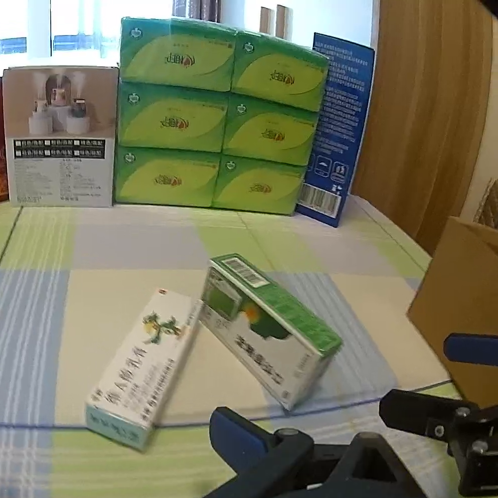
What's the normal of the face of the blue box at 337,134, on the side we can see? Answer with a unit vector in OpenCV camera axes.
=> x=-0.25, y=0.39, z=-0.89
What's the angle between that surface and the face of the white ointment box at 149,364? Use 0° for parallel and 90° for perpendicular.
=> 90°
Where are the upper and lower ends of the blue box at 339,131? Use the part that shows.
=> 349,40 and 319,222
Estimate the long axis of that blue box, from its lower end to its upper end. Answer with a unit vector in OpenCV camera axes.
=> x=0.21, y=-0.87, z=-0.44
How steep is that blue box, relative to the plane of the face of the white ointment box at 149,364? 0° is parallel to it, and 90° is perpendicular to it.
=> 87°
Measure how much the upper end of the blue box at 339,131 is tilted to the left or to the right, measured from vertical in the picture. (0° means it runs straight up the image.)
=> right by 9°
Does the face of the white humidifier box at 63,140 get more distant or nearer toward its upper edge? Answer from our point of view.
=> nearer
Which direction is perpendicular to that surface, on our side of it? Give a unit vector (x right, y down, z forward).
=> x=0.34, y=0.51, z=-0.79
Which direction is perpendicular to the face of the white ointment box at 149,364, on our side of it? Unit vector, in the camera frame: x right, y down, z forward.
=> x=0.27, y=-0.85, z=-0.45
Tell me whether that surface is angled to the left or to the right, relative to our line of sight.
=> right
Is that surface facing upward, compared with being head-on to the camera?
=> yep
